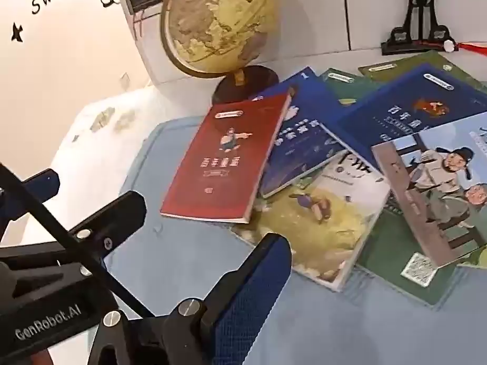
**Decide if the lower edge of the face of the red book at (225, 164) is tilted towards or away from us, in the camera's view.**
Towards us

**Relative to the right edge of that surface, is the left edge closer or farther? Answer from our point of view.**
Farther

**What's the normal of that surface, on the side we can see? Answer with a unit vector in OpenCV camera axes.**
[-0.46, -0.58, -0.67]

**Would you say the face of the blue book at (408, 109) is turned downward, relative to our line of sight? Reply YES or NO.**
NO

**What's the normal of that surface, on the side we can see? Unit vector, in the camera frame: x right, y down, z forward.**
[-0.32, -0.61, -0.72]

